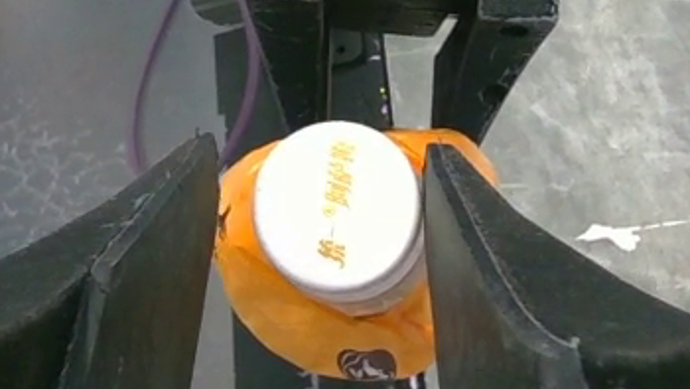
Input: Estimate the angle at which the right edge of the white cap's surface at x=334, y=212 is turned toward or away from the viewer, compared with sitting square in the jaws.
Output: Toward by 1°
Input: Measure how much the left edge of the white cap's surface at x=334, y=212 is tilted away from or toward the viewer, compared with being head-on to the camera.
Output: Away by 2°
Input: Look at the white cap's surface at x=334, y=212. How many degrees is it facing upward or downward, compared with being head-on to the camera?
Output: Up by 15°
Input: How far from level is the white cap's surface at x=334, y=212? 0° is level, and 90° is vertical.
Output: 17°
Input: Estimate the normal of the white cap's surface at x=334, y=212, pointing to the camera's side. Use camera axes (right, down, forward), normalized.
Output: (-0.03, -0.28, -0.96)
